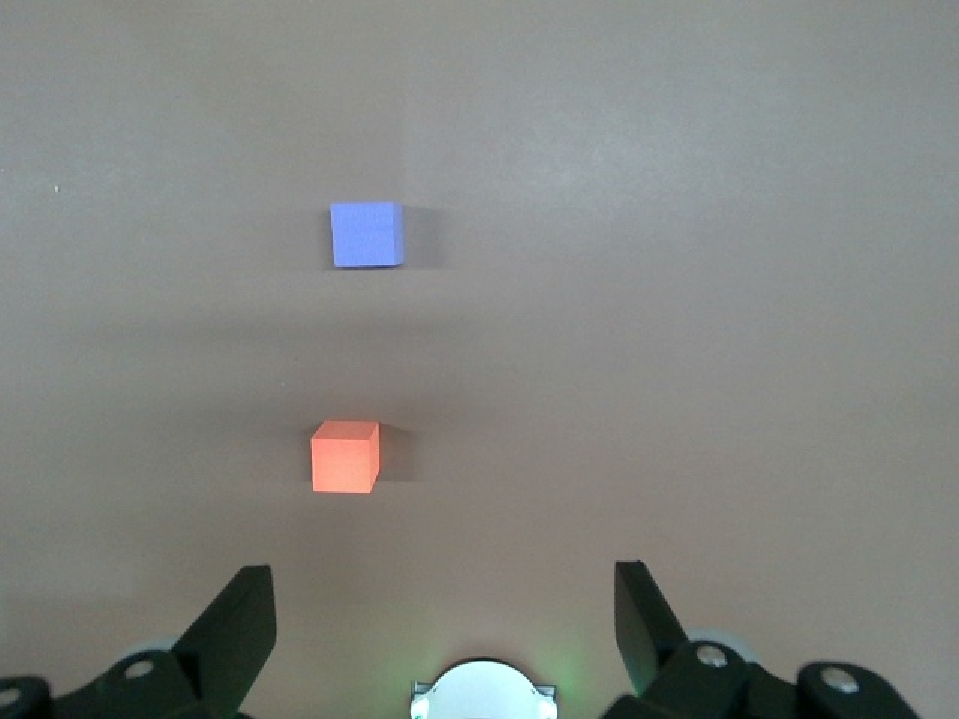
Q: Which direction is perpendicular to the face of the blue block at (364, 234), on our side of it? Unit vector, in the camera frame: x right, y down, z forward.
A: [-0.02, 0.24, -0.97]
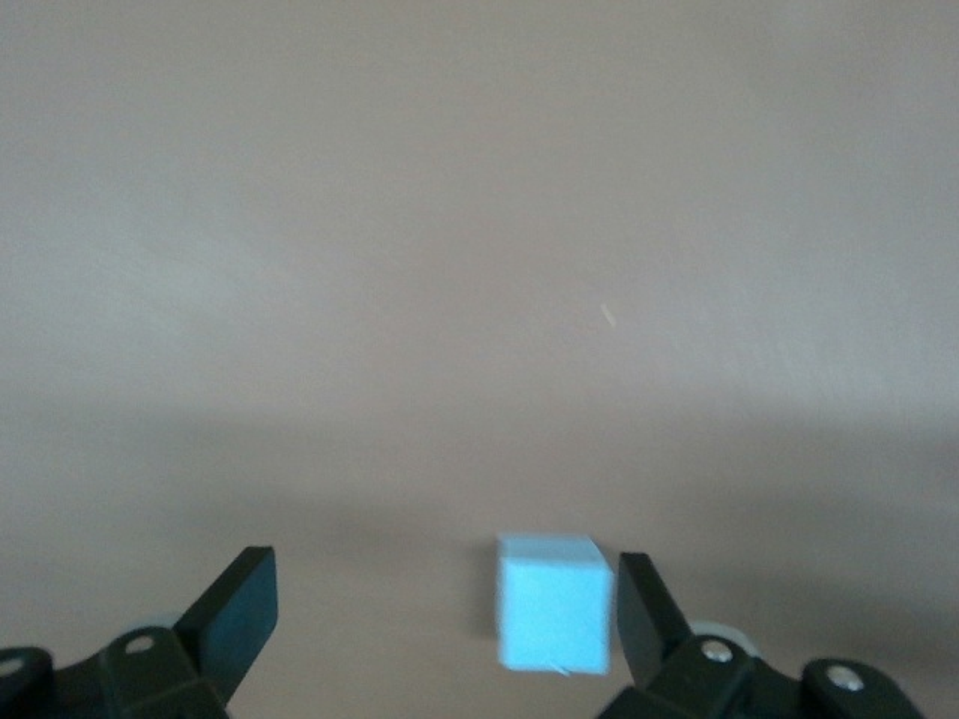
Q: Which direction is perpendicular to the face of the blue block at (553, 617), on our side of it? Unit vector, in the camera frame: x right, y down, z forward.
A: [-0.01, -0.07, -1.00]
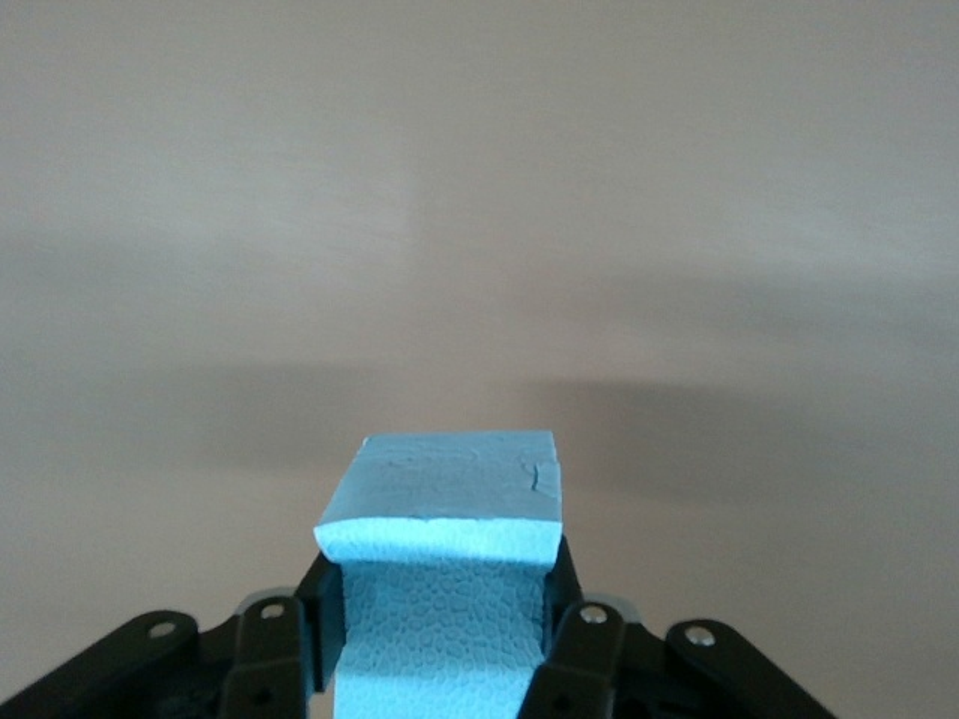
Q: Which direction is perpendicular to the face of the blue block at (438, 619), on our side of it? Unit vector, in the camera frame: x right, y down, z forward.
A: [-0.05, 0.07, -1.00]
